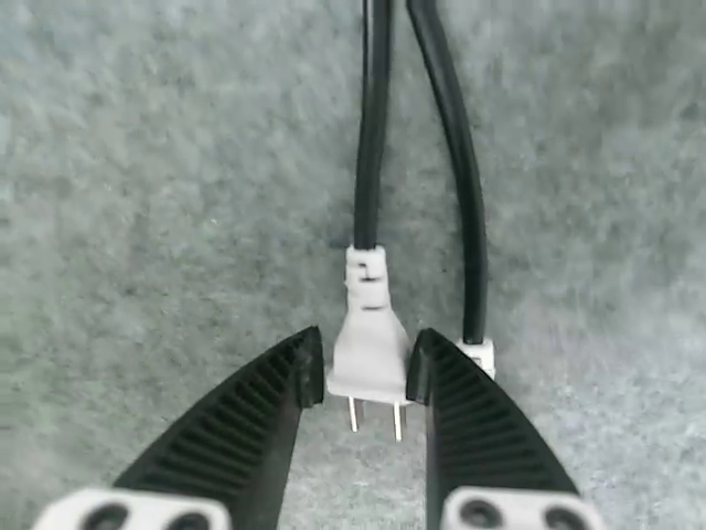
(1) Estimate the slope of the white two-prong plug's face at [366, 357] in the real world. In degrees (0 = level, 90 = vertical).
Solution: 14°
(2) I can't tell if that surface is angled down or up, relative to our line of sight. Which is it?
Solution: Down
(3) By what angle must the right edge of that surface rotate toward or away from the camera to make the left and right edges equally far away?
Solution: Turn it 4° away from the camera
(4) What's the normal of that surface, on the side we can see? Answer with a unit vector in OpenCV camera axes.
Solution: x=-0.08, y=0.24, z=-0.97
